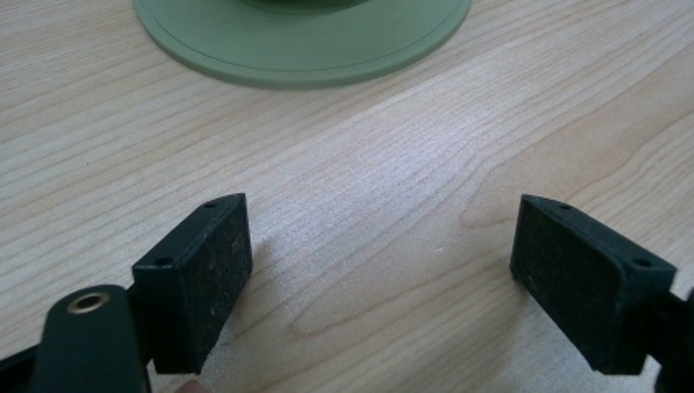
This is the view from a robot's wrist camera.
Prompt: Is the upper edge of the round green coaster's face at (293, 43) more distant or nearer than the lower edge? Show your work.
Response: Normal (right, down, forward): x=0.01, y=-0.45, z=-0.89
Result: more distant

